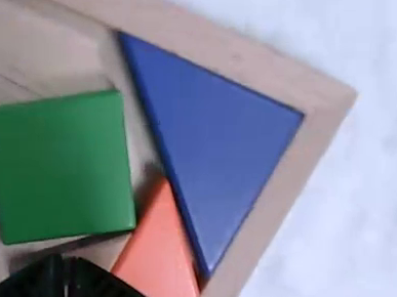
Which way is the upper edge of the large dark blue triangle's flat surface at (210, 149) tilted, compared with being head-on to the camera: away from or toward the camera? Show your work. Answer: Normal (right, down, forward): [0.21, 0.16, -0.96]
Result: Toward.
